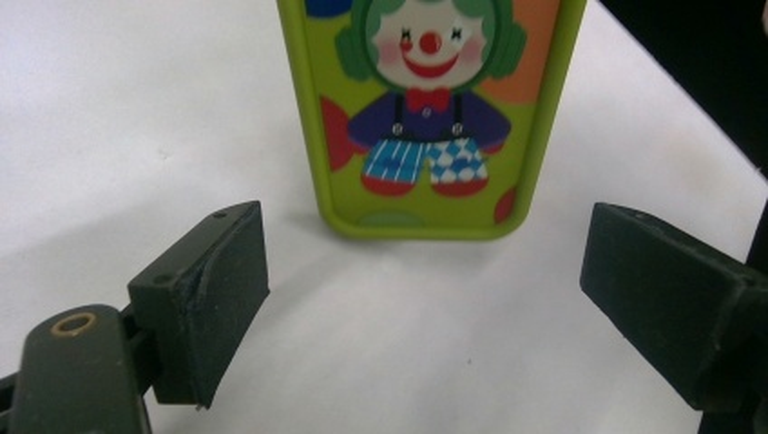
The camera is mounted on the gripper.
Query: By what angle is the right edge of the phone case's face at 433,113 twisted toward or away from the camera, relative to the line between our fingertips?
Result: toward by 2°
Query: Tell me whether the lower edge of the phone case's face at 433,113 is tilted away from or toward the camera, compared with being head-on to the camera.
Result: away
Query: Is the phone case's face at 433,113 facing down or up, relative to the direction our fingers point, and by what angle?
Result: down by 22°
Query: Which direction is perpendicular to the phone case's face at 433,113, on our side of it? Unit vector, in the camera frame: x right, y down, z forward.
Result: (-0.04, 0.65, -0.76)
